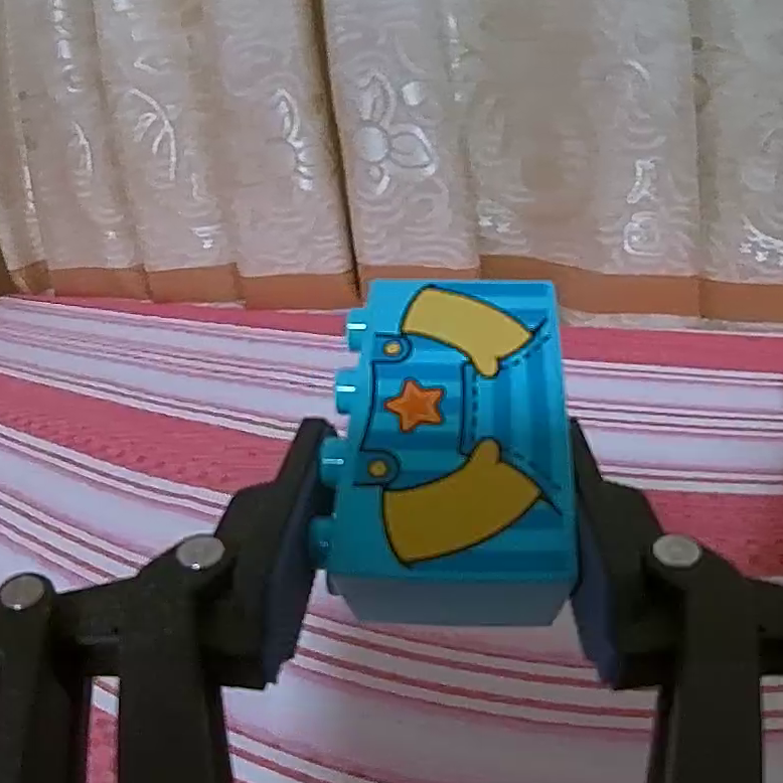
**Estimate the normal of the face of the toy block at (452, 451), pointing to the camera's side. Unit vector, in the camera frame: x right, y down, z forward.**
[-0.08, -0.57, -0.82]

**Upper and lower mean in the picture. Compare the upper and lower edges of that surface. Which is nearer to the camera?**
the lower edge

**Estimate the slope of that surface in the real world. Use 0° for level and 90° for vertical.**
24 deg

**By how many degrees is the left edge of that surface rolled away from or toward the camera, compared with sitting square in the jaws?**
away from the camera by 2 deg

